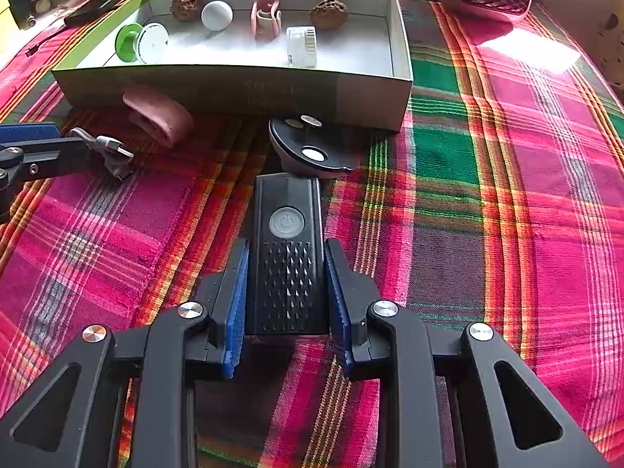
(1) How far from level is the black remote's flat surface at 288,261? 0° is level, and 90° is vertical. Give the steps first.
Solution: Normal (right, down, forward): x=0.03, y=-0.42, z=-0.91
Up: x=0.01, y=-0.44, z=-0.90
Result: 2 degrees.
